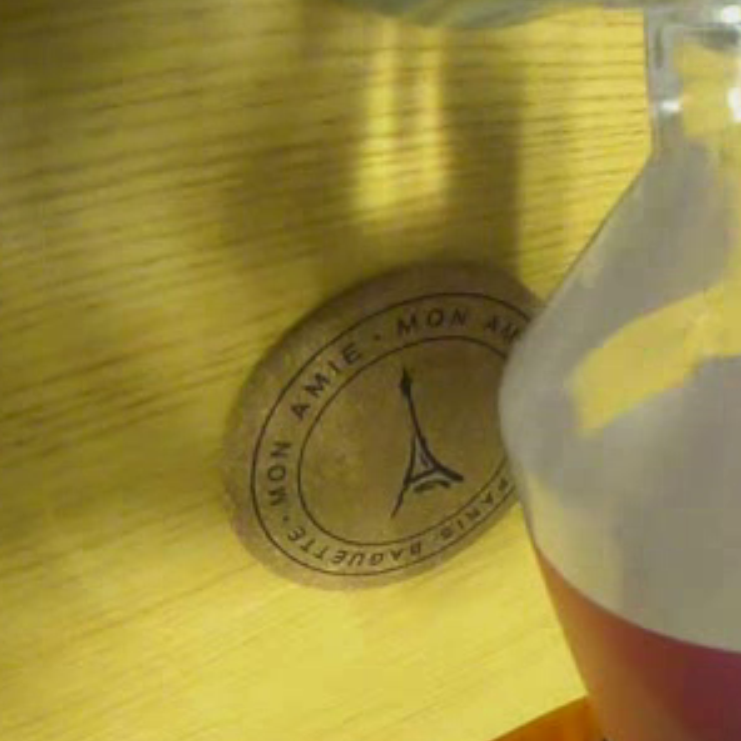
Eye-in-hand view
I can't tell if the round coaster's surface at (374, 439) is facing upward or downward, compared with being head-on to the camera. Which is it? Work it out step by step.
Normal (right, down, forward): (0.42, 0.48, -0.77)
Result: Down

